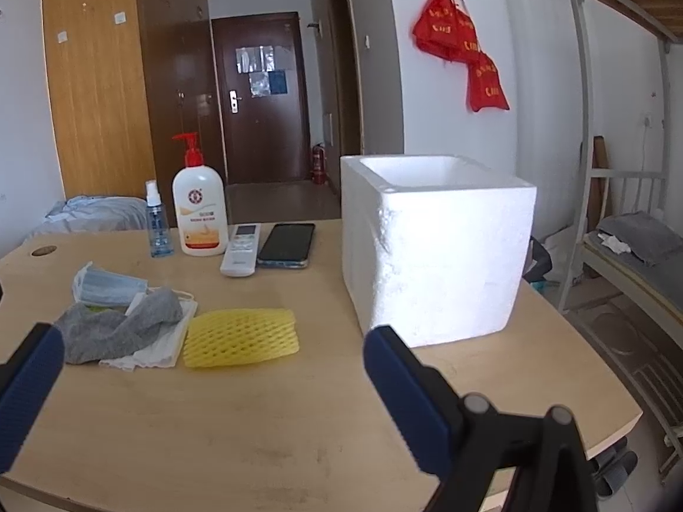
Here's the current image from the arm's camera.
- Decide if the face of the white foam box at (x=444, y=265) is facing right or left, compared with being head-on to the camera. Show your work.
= Normal (right, down, forward): (0.17, 0.42, -0.89)
Result: Right.
